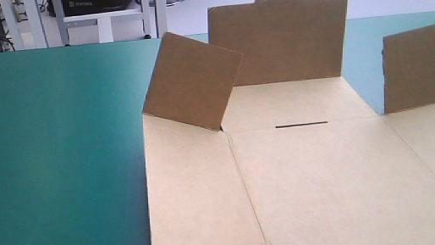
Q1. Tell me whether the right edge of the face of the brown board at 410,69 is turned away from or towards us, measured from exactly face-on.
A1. Away

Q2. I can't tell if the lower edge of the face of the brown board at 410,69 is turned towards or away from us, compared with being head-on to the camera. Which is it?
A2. Away

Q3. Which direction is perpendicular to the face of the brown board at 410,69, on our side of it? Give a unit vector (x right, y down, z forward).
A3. (0.27, 0.23, -0.93)

